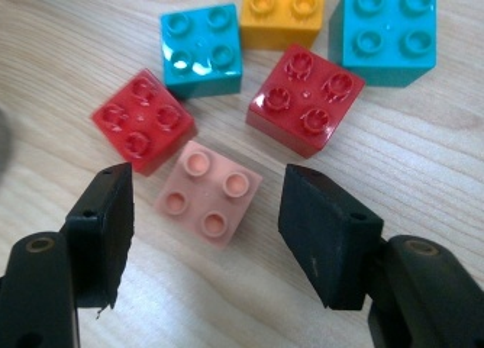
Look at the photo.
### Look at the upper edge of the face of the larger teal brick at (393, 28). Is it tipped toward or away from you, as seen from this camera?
Away

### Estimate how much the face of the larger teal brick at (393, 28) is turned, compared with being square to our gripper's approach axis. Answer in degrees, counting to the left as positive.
10

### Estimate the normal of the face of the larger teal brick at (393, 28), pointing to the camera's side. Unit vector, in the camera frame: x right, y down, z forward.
[0.06, -0.13, -0.99]

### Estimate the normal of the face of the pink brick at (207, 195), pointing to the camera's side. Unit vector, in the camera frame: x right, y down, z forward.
[0.07, -0.10, -0.99]

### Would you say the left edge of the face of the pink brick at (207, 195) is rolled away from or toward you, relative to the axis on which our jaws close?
Away

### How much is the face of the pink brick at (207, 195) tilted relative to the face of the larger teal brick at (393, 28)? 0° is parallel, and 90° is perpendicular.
2°

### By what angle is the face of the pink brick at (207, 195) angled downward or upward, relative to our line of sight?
Up by 2°

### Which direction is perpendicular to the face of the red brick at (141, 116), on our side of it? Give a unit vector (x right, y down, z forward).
[0.06, -0.10, -0.99]

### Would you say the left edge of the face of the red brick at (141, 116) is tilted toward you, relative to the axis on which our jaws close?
No

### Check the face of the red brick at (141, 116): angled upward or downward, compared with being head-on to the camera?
Up

